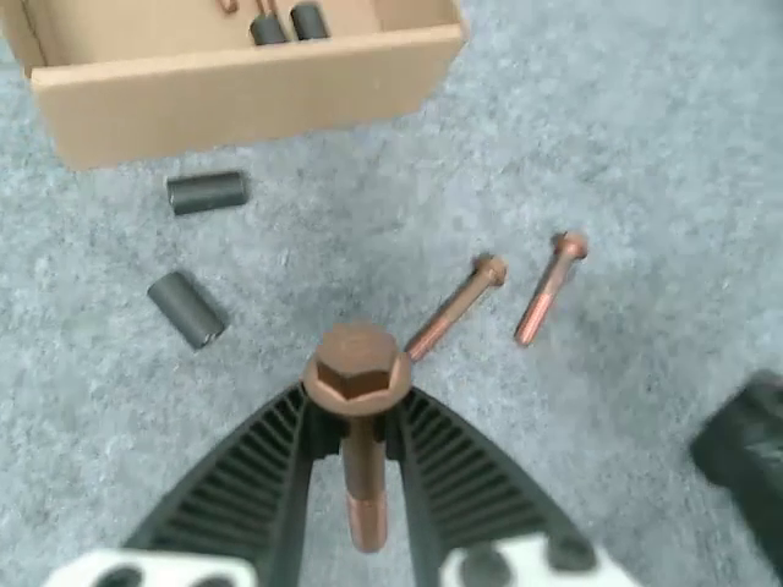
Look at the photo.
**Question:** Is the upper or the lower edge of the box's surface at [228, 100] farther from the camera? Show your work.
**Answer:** Normal (right, down, forward): x=0.33, y=0.93, z=-0.15
Result: lower

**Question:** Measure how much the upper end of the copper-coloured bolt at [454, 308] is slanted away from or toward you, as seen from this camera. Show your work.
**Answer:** Ends: upper [501, 258]; lower [408, 357]
Axis, lower to upper (right, down, forward): x=0.67, y=-0.66, z=0.34
Result: away by 23 degrees

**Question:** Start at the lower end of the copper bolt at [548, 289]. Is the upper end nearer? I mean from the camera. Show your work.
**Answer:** Ends: upper [577, 233]; lower [519, 343]
Axis, lower to upper (right, down, forward): x=0.50, y=-0.80, z=0.32
Result: no

